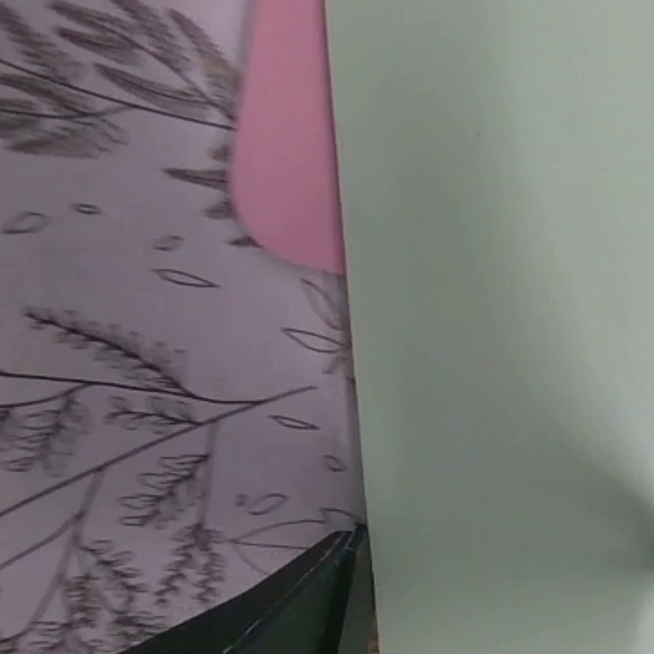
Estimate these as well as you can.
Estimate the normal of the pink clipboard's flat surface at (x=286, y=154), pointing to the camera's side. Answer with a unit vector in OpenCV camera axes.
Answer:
x=0.14, y=0.11, z=-0.98
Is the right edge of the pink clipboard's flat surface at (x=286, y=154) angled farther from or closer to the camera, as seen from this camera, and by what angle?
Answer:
Farther by 6 degrees
